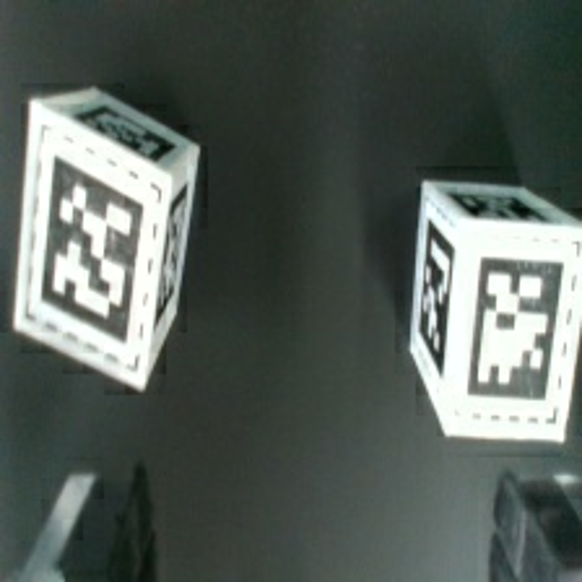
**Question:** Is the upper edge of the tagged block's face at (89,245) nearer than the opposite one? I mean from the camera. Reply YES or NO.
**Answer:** YES

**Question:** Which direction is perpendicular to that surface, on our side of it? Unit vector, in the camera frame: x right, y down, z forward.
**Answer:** [0.00, 0.29, -0.96]

